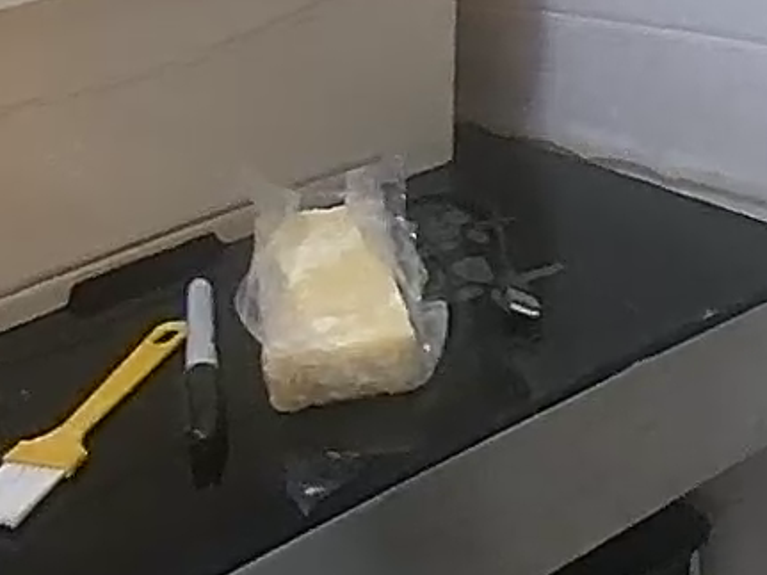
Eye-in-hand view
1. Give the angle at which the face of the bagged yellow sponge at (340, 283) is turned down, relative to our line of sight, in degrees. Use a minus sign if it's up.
-56
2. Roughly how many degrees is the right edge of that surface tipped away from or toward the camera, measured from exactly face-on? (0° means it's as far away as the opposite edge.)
toward by 3 degrees
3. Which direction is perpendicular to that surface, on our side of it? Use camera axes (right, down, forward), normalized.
(-0.01, -0.83, -0.56)
